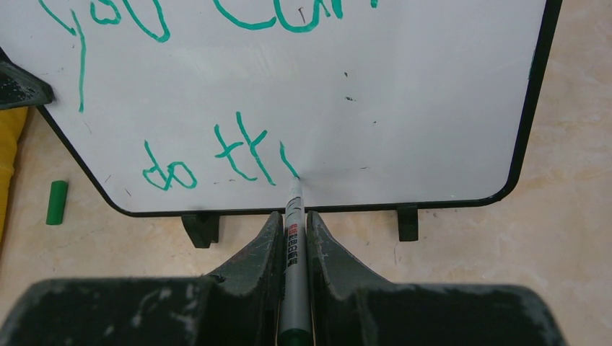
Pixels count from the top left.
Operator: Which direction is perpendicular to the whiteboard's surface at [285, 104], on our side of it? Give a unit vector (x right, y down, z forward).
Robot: (-0.15, 0.60, -0.79)
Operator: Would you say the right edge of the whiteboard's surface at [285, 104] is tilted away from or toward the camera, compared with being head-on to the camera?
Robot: Toward the camera.
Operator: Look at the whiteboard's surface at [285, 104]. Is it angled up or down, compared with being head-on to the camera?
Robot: Down.
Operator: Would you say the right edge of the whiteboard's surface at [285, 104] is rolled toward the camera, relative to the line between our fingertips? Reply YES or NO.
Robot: YES
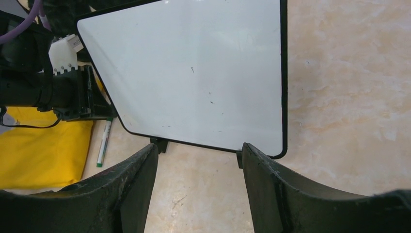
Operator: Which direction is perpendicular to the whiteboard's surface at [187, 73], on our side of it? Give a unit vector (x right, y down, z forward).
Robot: (-0.44, 0.55, -0.71)
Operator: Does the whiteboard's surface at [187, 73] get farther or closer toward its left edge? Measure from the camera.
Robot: Farther.
